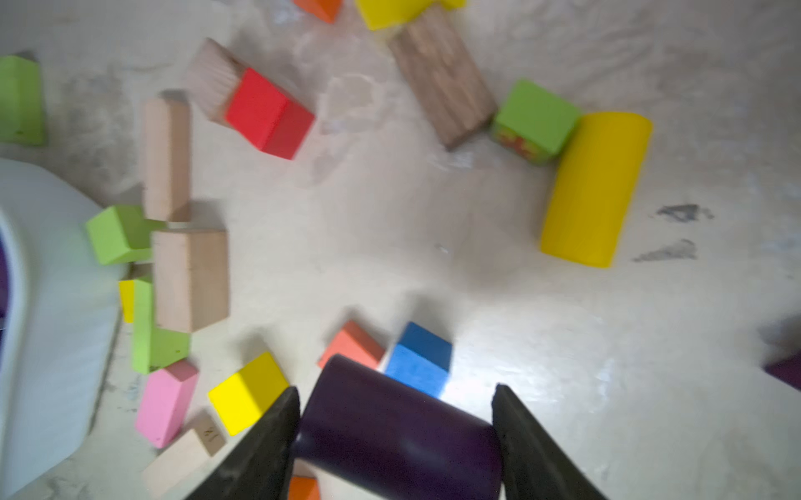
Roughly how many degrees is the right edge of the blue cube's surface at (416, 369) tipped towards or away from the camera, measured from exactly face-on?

towards the camera by 13°

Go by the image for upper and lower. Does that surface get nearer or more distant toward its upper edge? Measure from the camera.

nearer

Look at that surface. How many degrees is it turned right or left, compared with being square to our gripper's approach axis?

left by 15°

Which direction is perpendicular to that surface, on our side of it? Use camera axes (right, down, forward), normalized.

x=-0.24, y=0.13, z=-0.96

